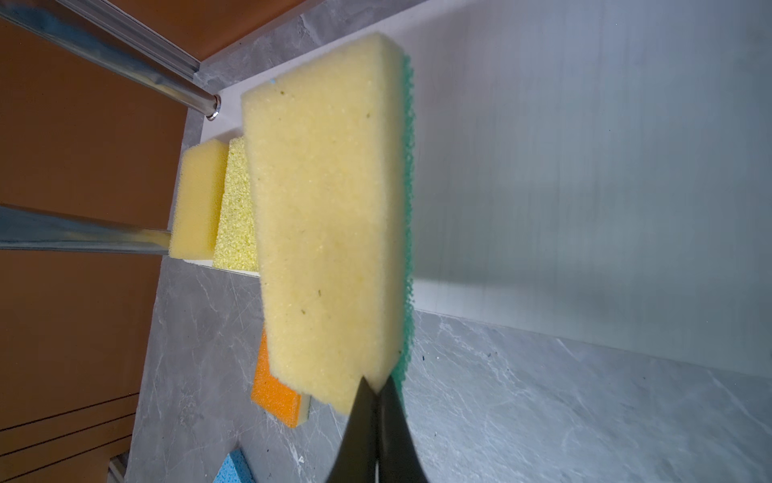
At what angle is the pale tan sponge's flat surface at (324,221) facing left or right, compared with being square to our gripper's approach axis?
36 degrees left
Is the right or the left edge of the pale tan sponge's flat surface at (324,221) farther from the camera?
left
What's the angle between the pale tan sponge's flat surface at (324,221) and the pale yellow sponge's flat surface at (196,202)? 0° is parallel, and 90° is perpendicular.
16 degrees
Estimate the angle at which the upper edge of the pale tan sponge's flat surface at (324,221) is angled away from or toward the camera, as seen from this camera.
7 degrees toward
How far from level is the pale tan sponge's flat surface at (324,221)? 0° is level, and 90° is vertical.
15 degrees
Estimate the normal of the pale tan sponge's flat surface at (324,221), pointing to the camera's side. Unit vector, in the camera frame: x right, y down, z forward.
x=-0.53, y=0.14, z=-0.83
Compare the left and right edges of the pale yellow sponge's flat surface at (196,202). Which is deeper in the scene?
left
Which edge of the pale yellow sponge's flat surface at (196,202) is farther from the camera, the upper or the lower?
upper
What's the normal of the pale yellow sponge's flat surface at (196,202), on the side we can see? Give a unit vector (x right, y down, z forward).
x=-0.45, y=-0.12, z=-0.88
